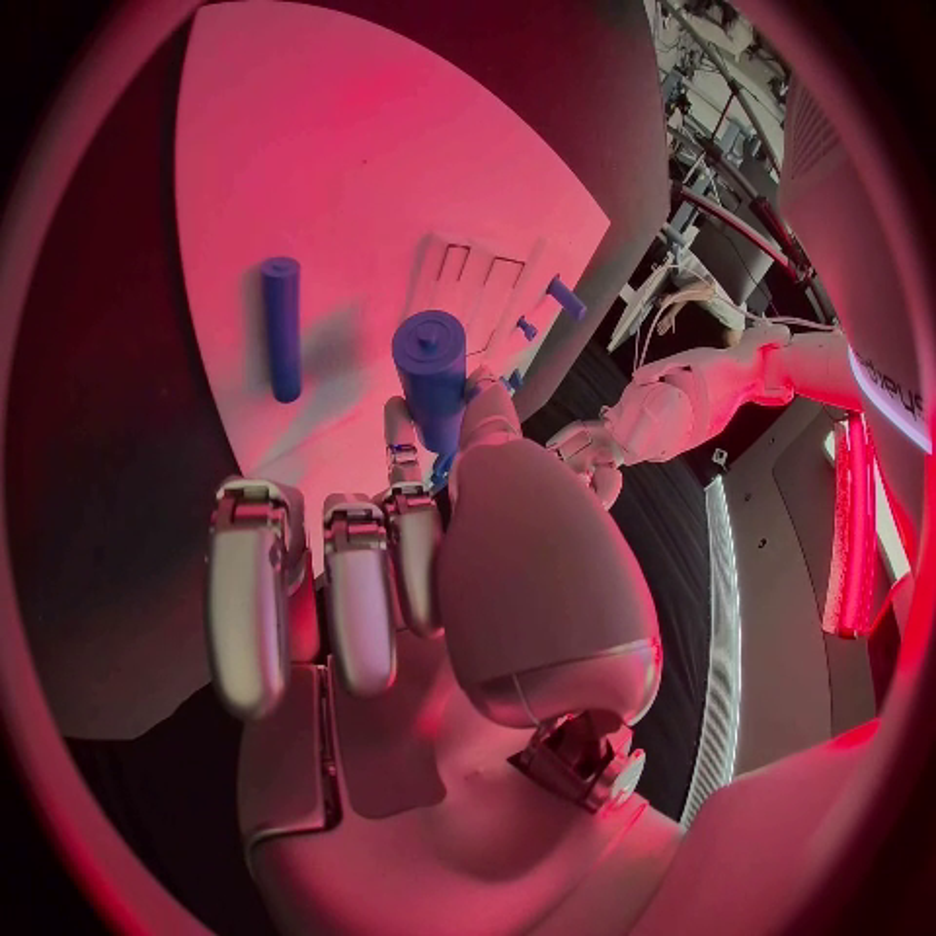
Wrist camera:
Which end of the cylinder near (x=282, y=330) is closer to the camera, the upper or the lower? The upper end.
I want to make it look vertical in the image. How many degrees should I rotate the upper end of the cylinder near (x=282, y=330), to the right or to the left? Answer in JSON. {"turn": "right", "degrees": 3}
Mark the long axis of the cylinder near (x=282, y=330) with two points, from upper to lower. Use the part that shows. (x=281, y=257) and (x=288, y=402)
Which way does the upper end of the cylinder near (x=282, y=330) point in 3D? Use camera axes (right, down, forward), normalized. [0.39, -0.56, -0.73]
